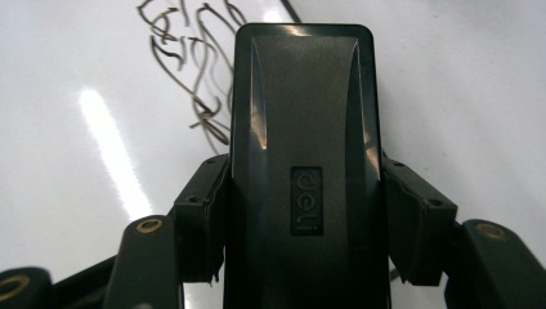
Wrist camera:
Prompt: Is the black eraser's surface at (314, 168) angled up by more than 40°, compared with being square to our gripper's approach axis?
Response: No.

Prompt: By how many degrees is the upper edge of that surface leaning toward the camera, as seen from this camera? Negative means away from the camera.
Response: -8

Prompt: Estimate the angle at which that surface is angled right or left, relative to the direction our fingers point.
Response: Left by 3°.

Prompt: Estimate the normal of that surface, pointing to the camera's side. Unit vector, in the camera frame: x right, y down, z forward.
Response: x=-0.03, y=-0.19, z=-0.98

